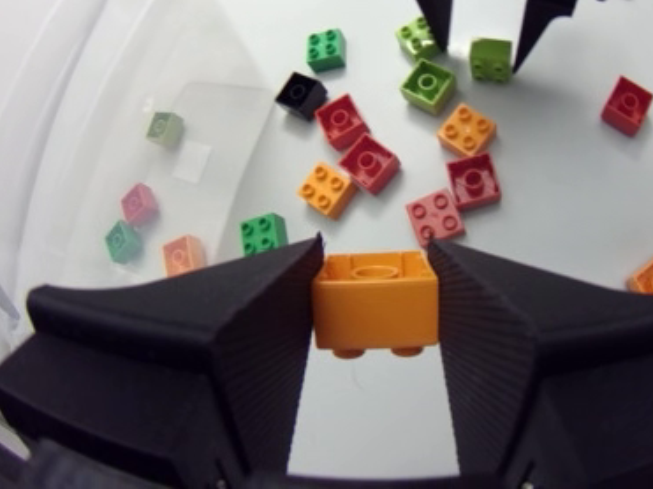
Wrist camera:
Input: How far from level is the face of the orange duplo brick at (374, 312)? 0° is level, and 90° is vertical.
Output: 26°
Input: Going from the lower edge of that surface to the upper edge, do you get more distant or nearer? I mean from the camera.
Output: nearer
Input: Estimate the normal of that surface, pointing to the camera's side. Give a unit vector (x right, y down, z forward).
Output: (-0.12, 0.20, -0.97)
